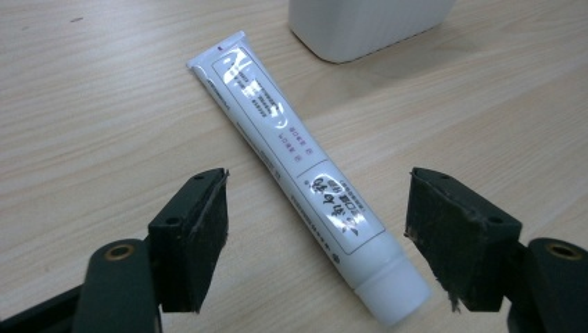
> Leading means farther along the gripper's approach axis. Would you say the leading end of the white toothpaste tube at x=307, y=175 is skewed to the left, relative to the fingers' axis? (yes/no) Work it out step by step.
Ends: upper x=213, y=43; lower x=406, y=315
Axis, lower to upper (right, down, forward): (-0.51, -0.73, 0.45)
Fingers: (0.00, -0.30, 0.95)
Result: yes
